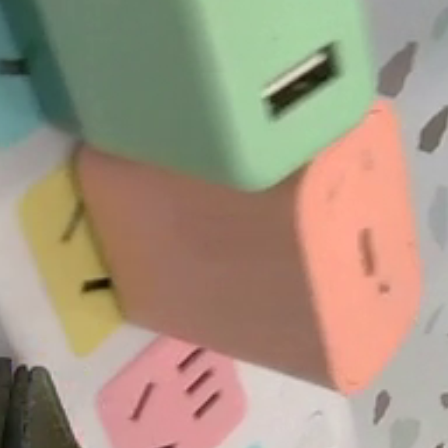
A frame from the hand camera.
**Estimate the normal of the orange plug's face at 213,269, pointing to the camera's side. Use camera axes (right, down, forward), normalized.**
x=-0.58, y=0.53, z=-0.62

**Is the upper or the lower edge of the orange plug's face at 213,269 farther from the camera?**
The lower edge.

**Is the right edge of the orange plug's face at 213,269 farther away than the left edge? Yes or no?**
No.

